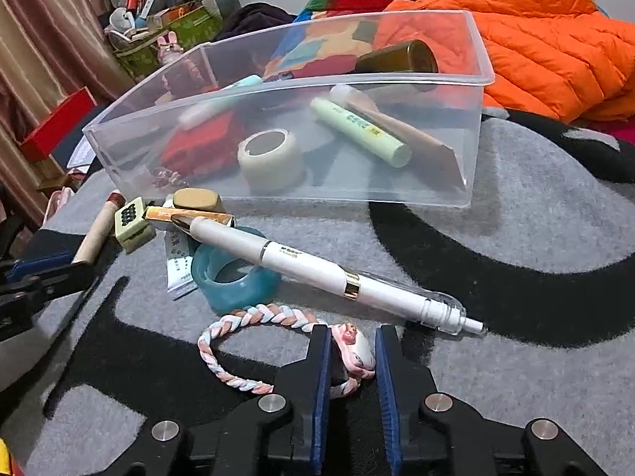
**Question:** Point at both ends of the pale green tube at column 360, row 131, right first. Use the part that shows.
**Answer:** column 408, row 161 and column 310, row 102

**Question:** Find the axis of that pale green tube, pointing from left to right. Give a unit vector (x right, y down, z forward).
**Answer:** (0.87, 0.45, 0.20)

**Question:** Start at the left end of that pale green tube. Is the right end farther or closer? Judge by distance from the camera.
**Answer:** Farther.

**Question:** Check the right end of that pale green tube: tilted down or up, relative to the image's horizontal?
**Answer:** Down.

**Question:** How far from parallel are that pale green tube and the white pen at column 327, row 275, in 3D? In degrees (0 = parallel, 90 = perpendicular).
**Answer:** 27 degrees.

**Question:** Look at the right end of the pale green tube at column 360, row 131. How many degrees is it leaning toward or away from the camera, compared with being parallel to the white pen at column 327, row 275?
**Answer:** Away by 21 degrees.

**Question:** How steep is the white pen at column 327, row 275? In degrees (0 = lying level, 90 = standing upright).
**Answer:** 14 degrees.

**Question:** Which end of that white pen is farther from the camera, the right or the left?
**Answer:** Left.

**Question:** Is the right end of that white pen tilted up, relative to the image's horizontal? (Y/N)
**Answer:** N

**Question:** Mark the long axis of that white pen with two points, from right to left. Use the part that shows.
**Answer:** column 484, row 328 and column 172, row 217

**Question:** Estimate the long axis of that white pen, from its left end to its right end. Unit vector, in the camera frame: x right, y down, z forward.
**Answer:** (0.92, 0.31, -0.24)

